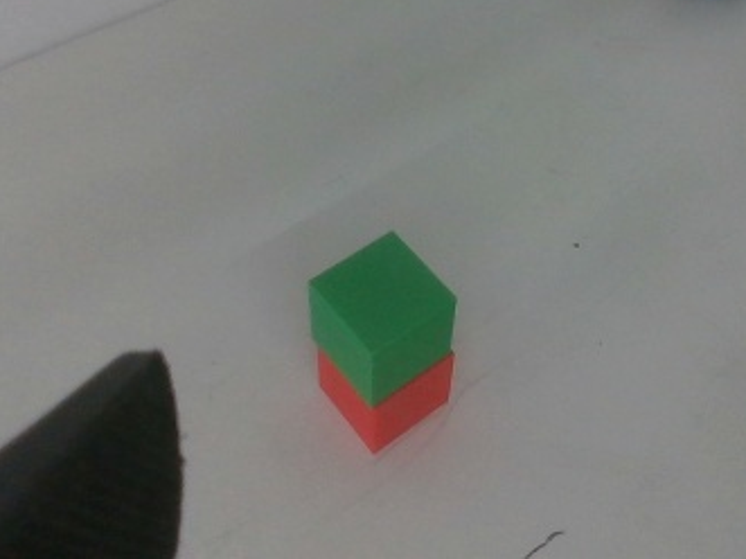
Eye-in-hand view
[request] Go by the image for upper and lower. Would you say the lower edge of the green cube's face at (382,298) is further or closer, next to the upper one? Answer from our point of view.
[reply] Closer
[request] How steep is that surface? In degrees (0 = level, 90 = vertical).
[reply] 8 degrees
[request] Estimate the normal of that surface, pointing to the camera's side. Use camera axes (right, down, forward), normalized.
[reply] [0.05, -0.50, -0.87]
